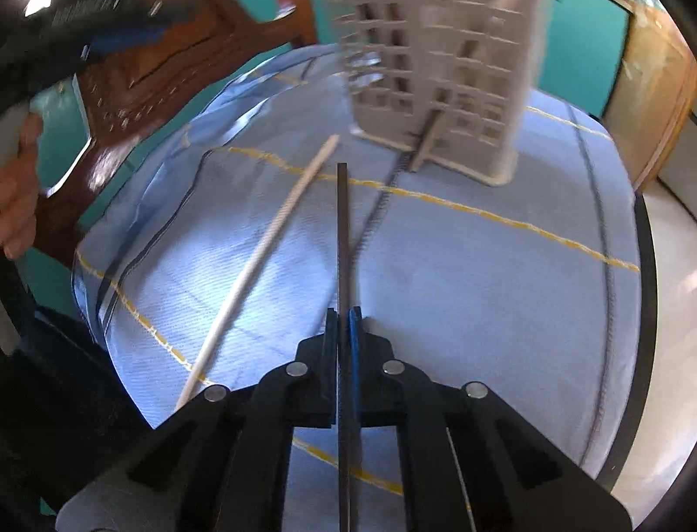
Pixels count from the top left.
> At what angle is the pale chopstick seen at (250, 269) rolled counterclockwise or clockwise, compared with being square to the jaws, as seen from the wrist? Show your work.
Ends: upper (337, 134); lower (180, 411)
Axis, lower to upper (right, down, forward): x=0.39, y=-0.85, z=0.36
Fingers: x=-0.02, y=-0.32, z=0.95
Result: 29 degrees CW.
